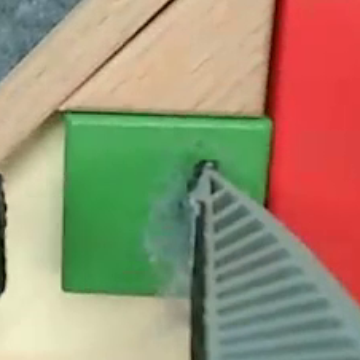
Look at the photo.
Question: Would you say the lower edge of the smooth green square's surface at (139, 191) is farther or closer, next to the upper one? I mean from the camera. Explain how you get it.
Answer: Normal (right, down, forward): [0.09, 0.38, -0.92]
Result: Farther.

